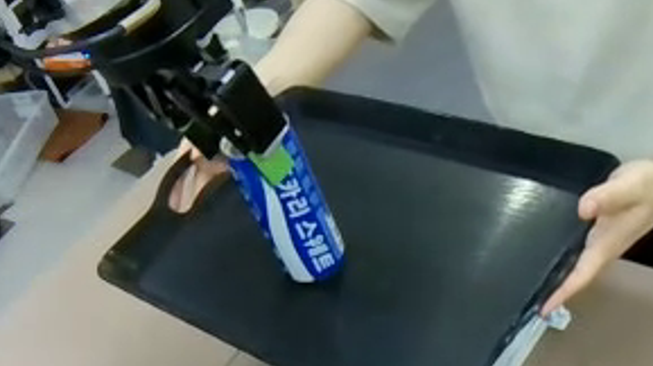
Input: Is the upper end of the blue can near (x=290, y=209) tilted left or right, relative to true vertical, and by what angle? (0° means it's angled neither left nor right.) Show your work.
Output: Ends: upper (x=258, y=138); lower (x=323, y=279)
Axis, lower to upper (right, down, forward): (-0.27, -0.68, -0.68)
Up: (-0.32, -0.76, -0.57)
Result: 0°
